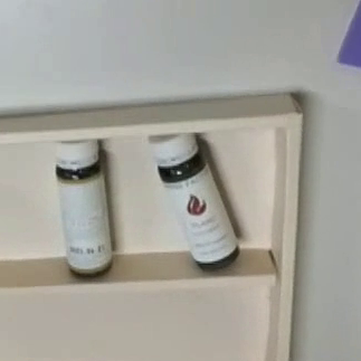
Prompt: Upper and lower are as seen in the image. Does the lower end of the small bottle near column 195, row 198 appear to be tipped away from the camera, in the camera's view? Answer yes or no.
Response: yes

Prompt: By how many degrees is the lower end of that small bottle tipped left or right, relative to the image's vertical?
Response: 21 degrees right

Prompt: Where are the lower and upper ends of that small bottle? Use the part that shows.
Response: column 222, row 267 and column 169, row 130

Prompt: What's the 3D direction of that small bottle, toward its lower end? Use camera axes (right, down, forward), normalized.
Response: x=0.33, y=0.84, z=0.42

